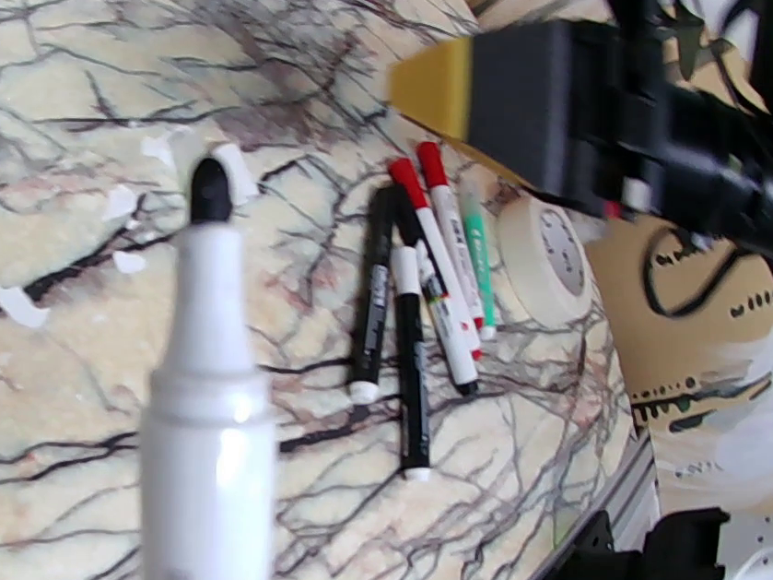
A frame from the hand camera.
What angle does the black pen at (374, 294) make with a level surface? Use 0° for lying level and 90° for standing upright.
0°

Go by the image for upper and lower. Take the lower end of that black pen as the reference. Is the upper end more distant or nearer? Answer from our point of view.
more distant

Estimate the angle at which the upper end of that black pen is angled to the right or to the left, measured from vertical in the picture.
6° right

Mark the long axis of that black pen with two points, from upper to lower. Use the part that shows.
(383, 184) and (361, 405)

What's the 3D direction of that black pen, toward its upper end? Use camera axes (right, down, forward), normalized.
[0.09, -0.84, 0.53]

